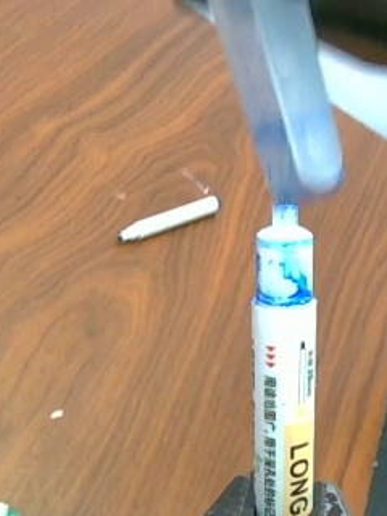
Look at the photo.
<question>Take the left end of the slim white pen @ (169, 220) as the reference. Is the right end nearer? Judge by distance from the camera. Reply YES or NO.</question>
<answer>NO</answer>
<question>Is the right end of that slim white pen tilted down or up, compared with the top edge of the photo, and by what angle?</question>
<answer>Up by 19 deg</answer>
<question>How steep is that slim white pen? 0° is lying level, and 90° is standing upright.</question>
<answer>1 deg</answer>
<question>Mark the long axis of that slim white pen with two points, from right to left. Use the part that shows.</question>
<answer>(219, 202) and (118, 238)</answer>
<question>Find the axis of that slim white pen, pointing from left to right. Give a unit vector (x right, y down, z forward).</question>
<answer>(0.69, -0.30, 0.65)</answer>
